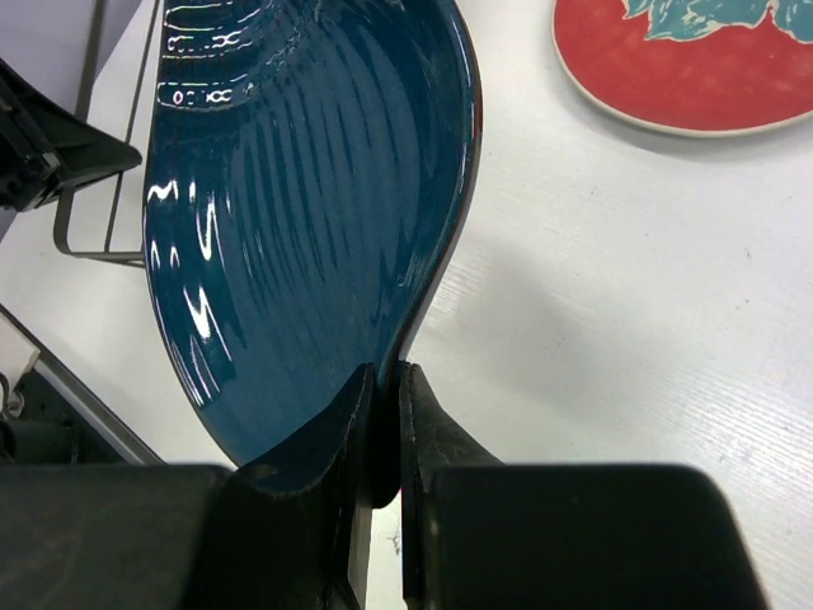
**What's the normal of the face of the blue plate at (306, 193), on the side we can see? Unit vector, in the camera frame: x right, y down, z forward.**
[-0.41, 0.06, -0.91]

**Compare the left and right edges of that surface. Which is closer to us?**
The right edge

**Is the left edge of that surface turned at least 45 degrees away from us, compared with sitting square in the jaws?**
No

